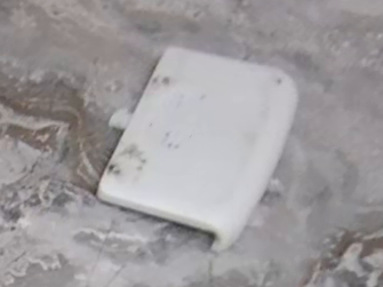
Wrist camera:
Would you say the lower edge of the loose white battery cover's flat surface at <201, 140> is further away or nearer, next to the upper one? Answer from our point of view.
Nearer
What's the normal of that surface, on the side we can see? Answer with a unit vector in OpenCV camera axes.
[0.33, -0.69, -0.64]
